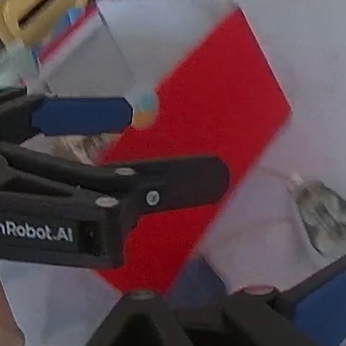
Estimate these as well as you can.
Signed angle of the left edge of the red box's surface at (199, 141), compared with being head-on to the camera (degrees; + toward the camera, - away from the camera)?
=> 36
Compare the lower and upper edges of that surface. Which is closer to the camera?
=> Upper.
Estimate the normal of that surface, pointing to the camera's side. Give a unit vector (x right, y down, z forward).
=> (0.55, 0.20, -0.81)
